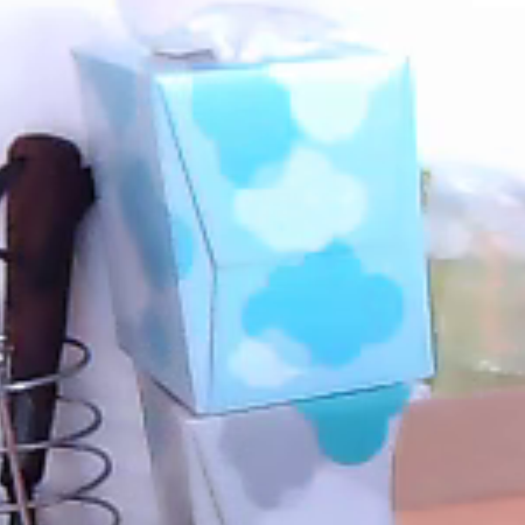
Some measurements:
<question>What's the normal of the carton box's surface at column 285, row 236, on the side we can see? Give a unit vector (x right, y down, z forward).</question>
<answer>[0.28, 0.22, -0.93]</answer>
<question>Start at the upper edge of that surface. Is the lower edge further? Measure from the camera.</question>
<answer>yes</answer>
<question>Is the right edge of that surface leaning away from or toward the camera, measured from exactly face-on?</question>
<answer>away</answer>
